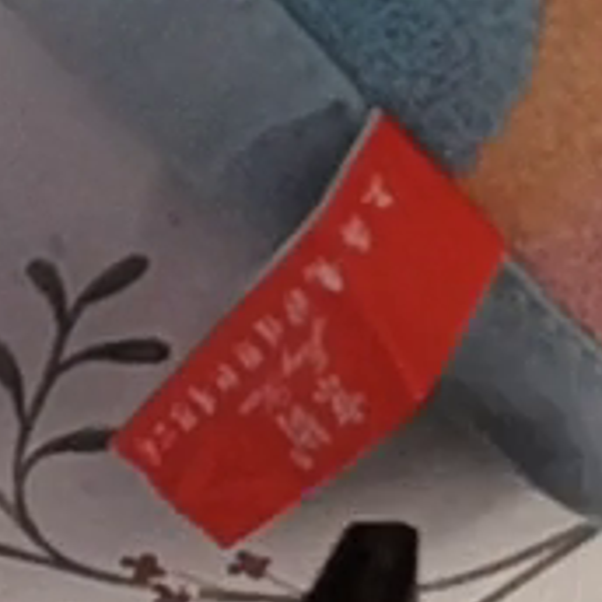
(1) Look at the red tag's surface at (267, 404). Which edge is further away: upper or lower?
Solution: lower
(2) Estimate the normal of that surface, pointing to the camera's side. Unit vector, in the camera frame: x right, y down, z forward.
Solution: x=-0.46, y=0.43, z=-0.77
